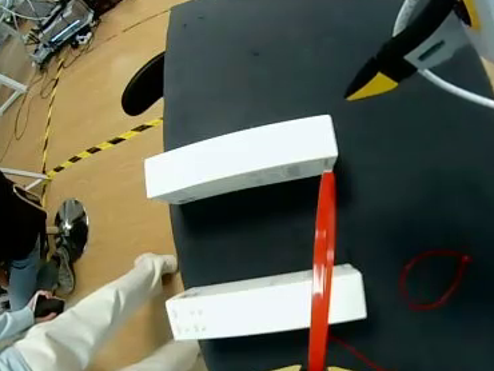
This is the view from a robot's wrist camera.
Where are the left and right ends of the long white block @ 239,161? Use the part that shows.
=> 145,188 and 336,142
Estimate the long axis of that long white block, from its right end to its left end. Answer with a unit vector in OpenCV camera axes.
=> x=-0.97, y=0.21, z=0.16
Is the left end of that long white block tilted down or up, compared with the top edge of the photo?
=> down
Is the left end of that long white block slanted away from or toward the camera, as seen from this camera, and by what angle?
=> 11 degrees away
